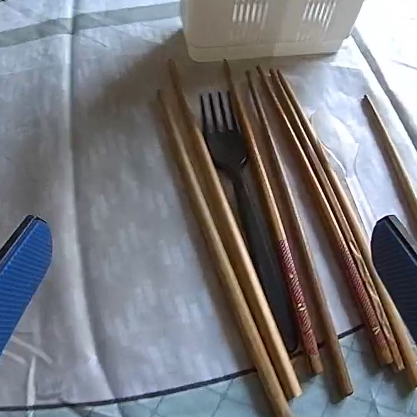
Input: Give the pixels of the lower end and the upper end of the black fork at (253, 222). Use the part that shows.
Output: (295, 351) and (210, 92)
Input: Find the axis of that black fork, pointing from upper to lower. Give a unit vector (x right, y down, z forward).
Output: [0.25, 0.90, -0.35]
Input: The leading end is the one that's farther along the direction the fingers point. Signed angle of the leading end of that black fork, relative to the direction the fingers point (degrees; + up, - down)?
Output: 39
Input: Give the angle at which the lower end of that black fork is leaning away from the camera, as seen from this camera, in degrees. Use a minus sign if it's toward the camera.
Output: -19
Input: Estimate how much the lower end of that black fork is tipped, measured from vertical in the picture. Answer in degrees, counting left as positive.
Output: -18
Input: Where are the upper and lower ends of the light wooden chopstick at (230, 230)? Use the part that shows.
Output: (167, 60) and (294, 397)
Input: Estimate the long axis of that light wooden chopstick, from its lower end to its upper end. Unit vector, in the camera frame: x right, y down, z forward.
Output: [-0.31, -0.88, 0.36]
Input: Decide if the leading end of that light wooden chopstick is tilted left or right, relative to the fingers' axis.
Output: Left.
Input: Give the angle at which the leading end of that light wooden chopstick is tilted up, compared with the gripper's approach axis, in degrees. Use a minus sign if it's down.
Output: 39
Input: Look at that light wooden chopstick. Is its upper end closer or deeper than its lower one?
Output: Deeper.
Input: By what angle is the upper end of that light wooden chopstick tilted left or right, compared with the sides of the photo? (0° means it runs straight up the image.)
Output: 21 degrees left.
